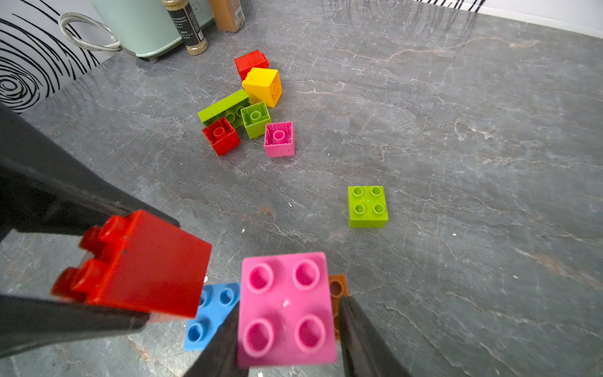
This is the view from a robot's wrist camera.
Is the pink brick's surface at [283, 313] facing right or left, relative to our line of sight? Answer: Left
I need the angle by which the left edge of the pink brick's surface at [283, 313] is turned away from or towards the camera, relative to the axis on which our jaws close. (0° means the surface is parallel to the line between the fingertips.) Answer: 6° away
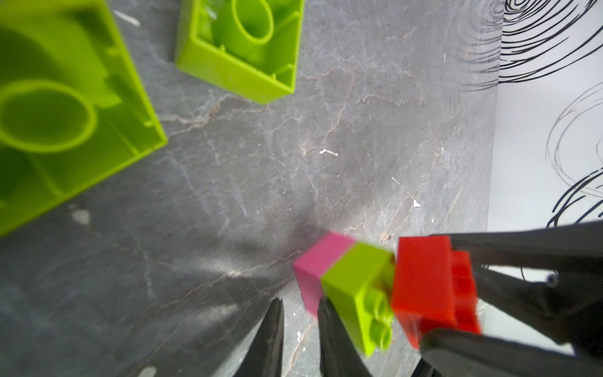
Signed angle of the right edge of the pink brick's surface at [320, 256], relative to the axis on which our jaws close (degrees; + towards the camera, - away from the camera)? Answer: 16
